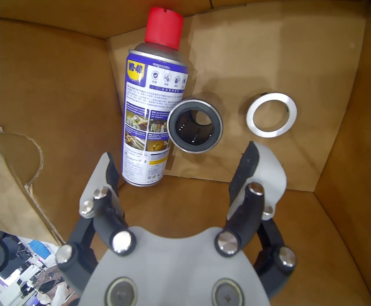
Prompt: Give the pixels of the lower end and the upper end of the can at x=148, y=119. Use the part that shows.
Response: x=140, y=186 and x=157, y=43

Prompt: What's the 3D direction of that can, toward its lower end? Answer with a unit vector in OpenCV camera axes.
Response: x=-0.24, y=0.82, z=0.52

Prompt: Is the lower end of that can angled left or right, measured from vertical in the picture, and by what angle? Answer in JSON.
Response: {"direction": "left", "degrees": 7}

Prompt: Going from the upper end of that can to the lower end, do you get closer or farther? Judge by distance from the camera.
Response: farther

